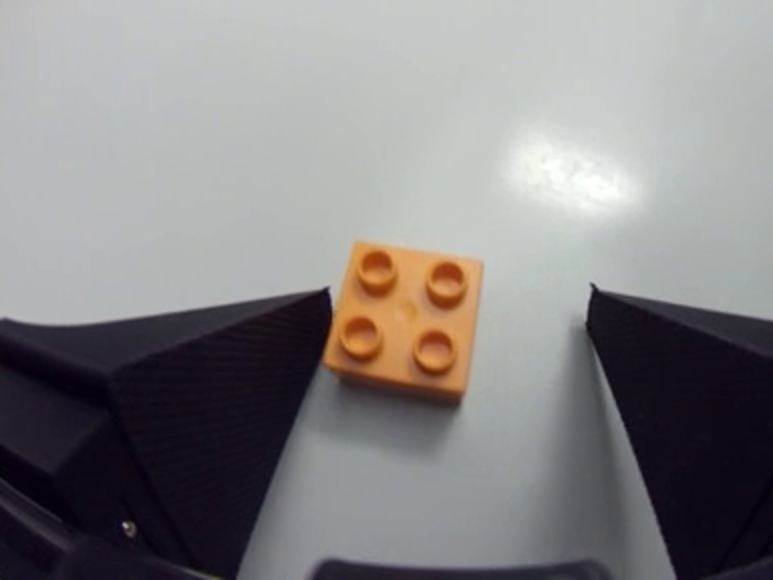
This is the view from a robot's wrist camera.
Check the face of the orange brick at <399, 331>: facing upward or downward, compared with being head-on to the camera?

upward

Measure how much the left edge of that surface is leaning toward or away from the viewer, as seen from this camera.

4 deg away from the viewer

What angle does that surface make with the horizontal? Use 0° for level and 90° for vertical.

3 deg

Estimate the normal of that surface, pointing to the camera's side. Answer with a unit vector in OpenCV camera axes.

[-0.09, -0.31, -0.95]

